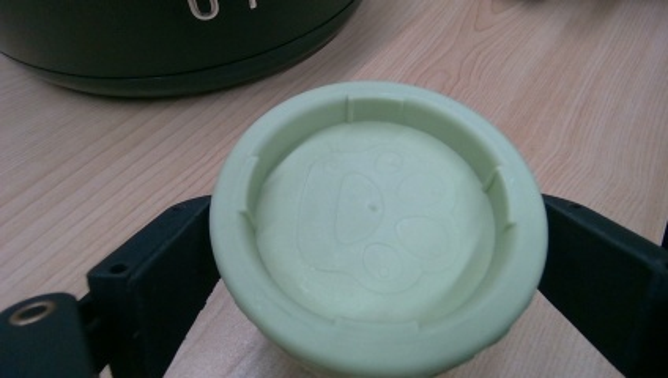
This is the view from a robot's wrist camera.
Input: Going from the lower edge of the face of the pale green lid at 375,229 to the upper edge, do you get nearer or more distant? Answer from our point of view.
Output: More distant
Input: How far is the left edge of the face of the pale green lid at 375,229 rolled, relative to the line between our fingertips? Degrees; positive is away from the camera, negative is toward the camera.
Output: 1
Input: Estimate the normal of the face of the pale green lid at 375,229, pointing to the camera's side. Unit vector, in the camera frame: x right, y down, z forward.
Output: (-0.02, -0.46, -0.89)
